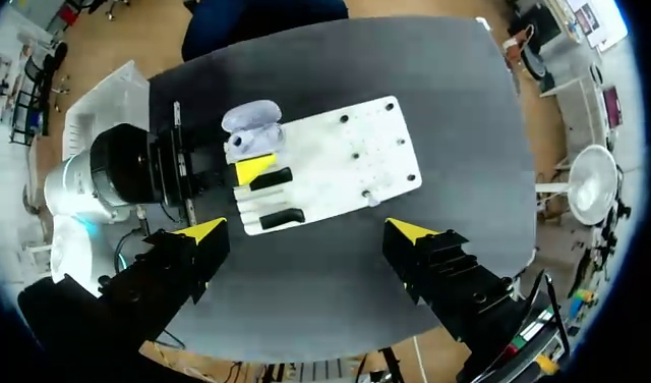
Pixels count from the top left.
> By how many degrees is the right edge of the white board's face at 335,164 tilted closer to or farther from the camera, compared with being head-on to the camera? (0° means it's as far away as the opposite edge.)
5° farther
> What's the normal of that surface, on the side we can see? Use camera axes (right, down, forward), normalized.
(0.04, 0.09, -1.00)
